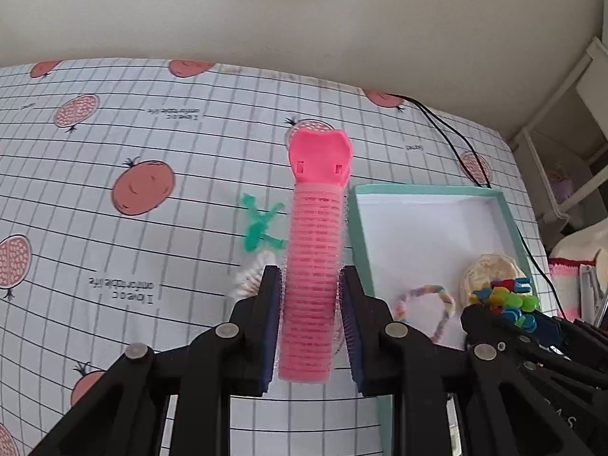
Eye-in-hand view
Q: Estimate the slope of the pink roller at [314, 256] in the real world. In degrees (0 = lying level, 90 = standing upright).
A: 15°
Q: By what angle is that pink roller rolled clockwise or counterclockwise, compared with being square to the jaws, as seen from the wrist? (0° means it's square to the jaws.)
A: clockwise by 5°
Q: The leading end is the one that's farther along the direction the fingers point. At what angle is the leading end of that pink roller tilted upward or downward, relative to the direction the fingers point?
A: upward by 58°
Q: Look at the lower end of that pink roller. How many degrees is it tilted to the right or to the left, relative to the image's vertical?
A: to the left by 5°
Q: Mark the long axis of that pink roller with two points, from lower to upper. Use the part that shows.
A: [304, 382] and [324, 129]
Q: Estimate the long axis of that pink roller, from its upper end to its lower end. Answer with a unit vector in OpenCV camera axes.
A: (-0.08, 0.98, -0.19)
